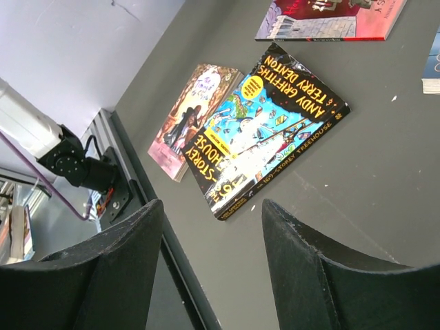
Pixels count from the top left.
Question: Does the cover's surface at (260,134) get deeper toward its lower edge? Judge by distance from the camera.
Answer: No

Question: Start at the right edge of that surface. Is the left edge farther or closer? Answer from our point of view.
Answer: Farther

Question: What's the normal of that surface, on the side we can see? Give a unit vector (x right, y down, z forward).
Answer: x=-0.60, y=-0.24, z=-0.77

